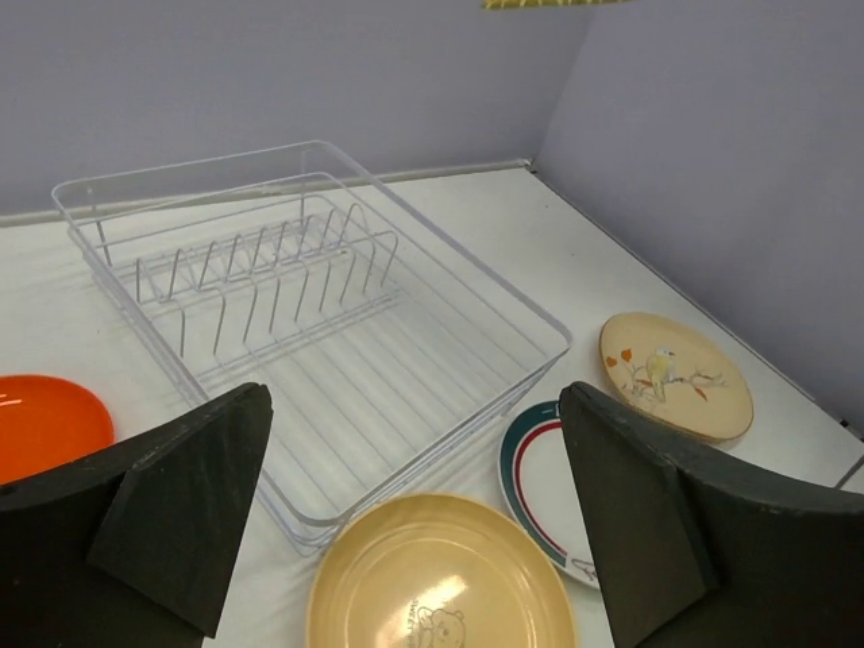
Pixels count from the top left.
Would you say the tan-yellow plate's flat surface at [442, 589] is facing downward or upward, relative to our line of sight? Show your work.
Normal (right, down, forward): x=0.24, y=-0.67, z=-0.70
Result: Up
